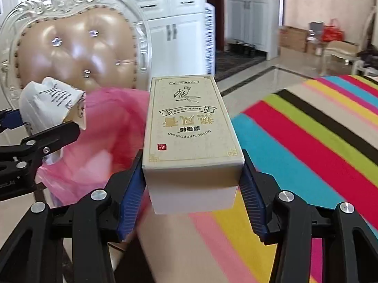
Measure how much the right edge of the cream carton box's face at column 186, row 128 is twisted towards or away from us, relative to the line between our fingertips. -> Towards by 1 degree
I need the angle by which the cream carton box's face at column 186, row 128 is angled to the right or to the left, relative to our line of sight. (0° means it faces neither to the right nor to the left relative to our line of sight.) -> Left by 2 degrees
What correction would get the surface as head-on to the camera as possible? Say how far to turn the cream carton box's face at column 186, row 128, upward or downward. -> Turn it down by 46 degrees
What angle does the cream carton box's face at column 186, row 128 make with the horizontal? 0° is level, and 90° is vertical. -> 8 degrees
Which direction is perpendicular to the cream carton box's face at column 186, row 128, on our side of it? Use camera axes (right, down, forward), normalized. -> (-0.02, -0.68, -0.73)
